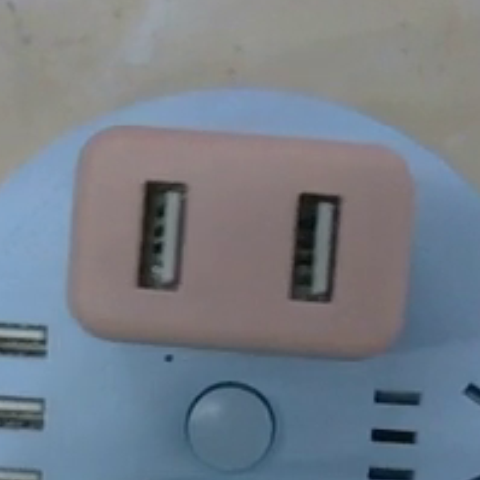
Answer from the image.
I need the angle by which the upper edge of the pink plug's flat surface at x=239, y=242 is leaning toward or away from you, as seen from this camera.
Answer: away by 3 degrees
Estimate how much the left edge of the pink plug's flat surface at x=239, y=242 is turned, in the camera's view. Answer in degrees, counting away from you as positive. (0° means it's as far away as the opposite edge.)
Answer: 1
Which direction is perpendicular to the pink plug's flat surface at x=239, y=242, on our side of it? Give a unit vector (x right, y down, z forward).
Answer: (-0.02, -0.06, -1.00)
